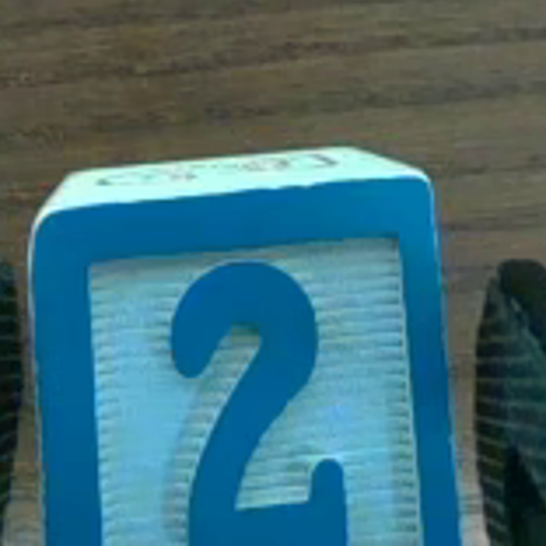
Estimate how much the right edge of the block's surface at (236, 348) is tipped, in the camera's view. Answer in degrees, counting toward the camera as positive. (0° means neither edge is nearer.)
-6
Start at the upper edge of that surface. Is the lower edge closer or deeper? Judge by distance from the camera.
deeper
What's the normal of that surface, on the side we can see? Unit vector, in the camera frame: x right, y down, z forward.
[0.14, 0.20, -0.97]
